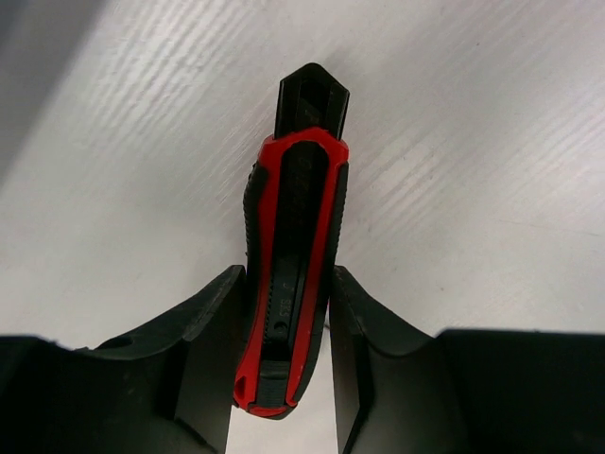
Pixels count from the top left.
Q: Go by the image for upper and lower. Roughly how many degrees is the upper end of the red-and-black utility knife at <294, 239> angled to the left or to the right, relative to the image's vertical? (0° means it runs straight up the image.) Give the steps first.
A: Ends: upper <311, 63>; lower <278, 418>
Result: 5 deg to the right.
